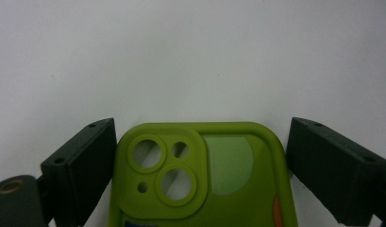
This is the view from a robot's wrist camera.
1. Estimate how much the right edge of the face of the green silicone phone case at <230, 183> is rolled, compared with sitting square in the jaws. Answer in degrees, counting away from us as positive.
1
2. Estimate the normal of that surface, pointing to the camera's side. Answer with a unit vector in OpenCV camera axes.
[0.05, -0.34, -0.94]
